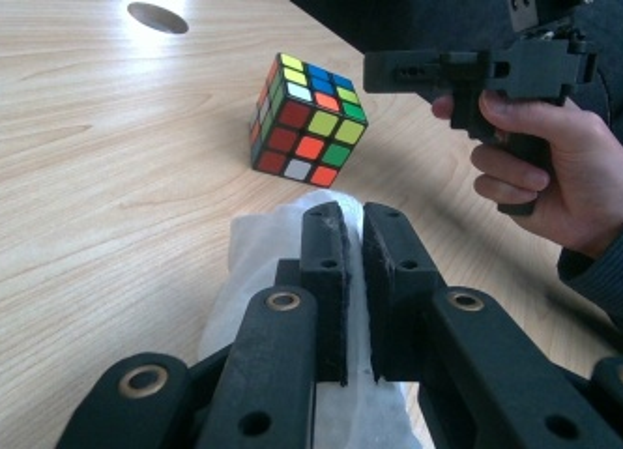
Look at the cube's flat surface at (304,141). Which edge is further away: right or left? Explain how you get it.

Normal (right, down, forward): x=0.15, y=0.73, z=-0.66
Result: Right.

